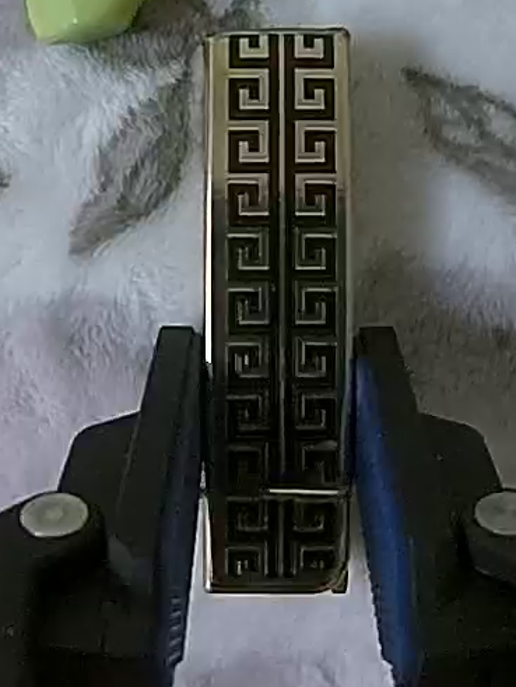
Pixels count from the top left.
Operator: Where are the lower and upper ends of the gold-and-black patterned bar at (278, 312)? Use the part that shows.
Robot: (281, 594) and (274, 27)
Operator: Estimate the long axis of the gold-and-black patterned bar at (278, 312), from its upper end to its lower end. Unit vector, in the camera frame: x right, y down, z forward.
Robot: [0.01, 1.00, 0.08]
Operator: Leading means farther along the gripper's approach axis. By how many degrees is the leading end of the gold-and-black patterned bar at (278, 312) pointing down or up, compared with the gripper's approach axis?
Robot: Up by 65°.
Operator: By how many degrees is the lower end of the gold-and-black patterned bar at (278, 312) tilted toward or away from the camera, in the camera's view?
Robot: Away by 3°.
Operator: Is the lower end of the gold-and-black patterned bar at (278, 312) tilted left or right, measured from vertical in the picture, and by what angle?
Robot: Right by 1°.
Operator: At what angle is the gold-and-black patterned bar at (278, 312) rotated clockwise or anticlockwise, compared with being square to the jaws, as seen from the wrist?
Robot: Anticlockwise by 1°.
